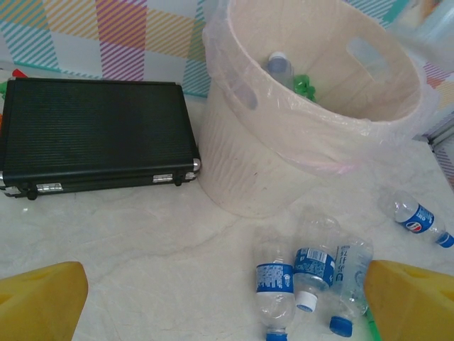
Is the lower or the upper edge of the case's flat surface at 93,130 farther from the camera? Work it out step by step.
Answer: Normal (right, down, forward): [0.28, -0.51, -0.81]
Result: upper
